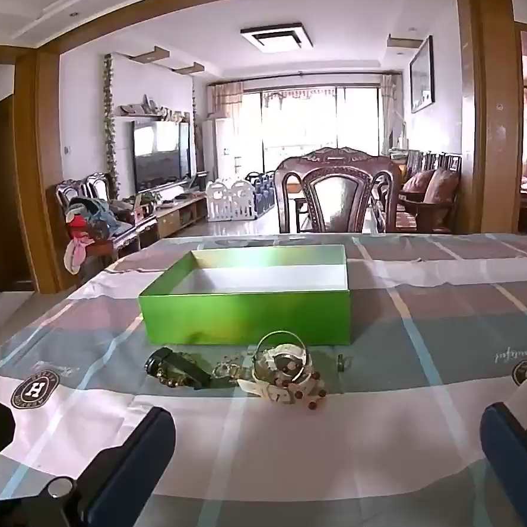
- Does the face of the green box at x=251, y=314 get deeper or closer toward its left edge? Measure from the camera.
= deeper
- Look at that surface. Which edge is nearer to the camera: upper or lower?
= the upper edge
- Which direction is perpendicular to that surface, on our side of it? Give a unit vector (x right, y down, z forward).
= (-0.17, 0.34, -0.92)
